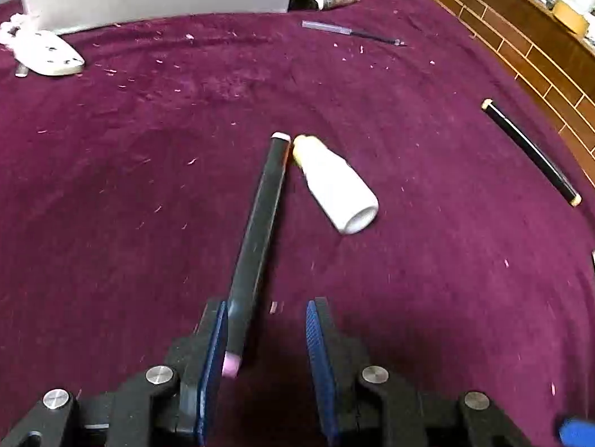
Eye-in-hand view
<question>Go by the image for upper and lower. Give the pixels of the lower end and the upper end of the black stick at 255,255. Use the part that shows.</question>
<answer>226,376 and 284,133</answer>
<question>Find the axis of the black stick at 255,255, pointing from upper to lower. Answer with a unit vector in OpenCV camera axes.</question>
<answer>(-0.14, 0.82, -0.55)</answer>
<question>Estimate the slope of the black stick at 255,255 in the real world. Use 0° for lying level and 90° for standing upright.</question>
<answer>1 deg</answer>
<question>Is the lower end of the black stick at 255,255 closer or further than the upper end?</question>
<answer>closer</answer>
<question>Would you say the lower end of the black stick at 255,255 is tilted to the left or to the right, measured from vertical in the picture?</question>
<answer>left</answer>
